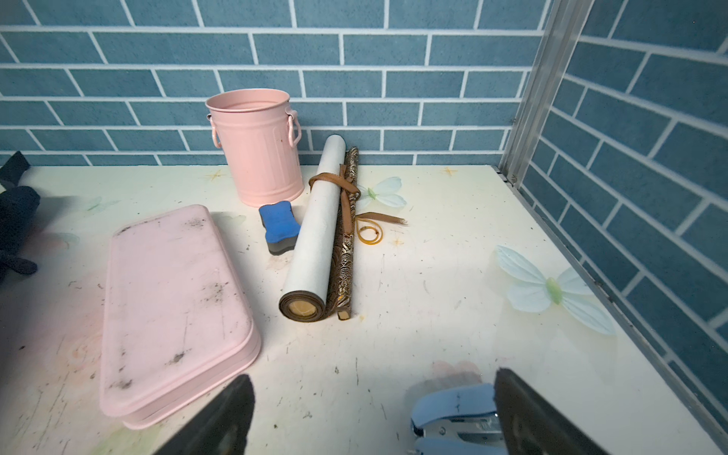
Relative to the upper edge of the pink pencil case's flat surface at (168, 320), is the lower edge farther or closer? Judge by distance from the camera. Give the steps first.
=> Normal (right, down, forward): [-0.01, -0.78, -0.63]
Result: Closer.
